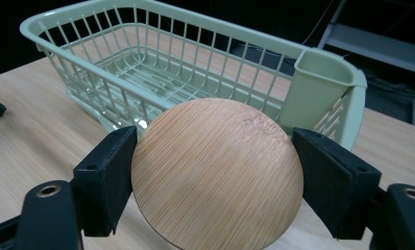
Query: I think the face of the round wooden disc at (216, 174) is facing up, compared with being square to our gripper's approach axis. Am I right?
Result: Yes
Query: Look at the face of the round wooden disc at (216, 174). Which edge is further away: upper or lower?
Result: Upper
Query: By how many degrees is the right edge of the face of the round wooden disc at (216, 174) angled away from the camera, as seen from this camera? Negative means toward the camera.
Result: 8
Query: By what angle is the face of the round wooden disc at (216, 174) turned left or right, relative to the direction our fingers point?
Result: 2° right
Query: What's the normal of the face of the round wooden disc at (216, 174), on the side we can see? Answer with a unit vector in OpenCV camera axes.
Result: [0.09, -0.42, -0.90]
